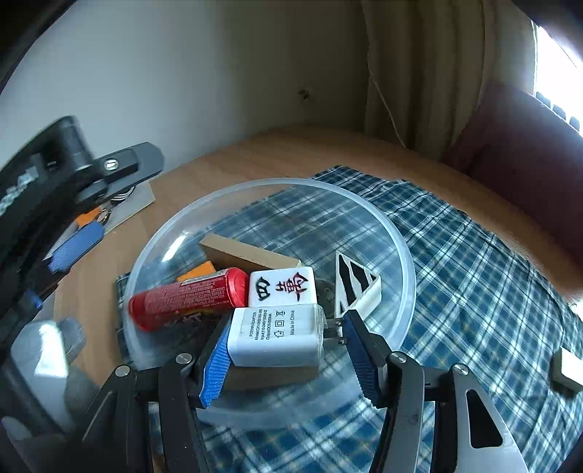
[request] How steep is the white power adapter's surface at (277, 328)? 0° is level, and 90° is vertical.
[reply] 8 degrees
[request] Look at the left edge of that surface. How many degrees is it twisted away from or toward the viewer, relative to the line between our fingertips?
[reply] away by 6 degrees
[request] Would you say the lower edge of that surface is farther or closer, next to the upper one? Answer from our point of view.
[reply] closer
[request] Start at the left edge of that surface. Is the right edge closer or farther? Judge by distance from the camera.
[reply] closer
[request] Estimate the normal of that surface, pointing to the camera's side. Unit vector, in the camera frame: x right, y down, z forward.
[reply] [-0.11, -0.82, -0.56]
